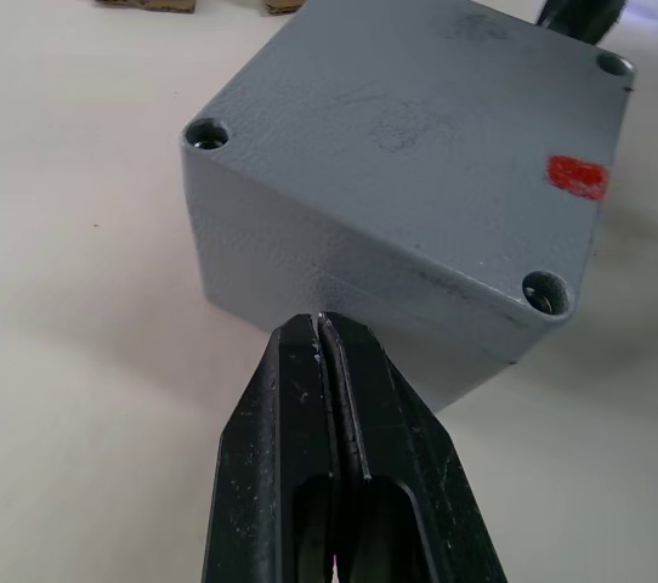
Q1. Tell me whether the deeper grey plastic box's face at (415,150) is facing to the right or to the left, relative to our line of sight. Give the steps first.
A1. Normal (right, down, forward): x=0.25, y=-0.49, z=-0.84
Result: Right.

